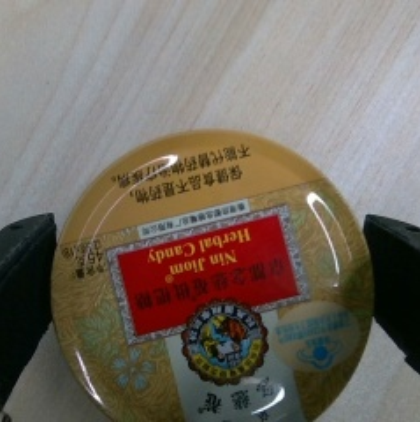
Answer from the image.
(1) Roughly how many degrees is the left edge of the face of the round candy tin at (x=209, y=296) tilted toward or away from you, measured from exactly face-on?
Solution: 5° toward
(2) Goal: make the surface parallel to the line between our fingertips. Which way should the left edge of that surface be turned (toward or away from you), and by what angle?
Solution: 0°
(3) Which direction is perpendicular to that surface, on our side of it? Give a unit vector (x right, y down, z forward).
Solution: (0.09, -0.07, -0.99)
